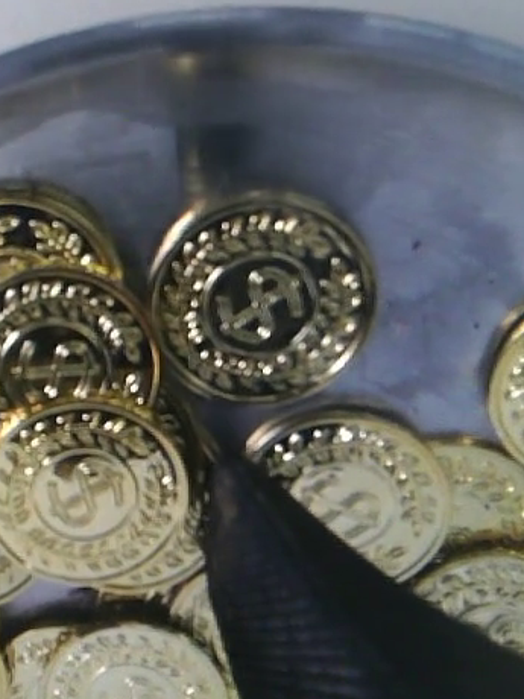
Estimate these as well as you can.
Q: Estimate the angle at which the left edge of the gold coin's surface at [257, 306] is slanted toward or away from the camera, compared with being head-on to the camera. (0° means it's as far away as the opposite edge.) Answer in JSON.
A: {"direction": "toward", "degrees": 8}
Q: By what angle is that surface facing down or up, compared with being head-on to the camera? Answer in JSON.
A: {"direction": "down", "degrees": 20}
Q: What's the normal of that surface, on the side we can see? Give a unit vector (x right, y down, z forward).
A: (0.14, 0.39, -0.91)
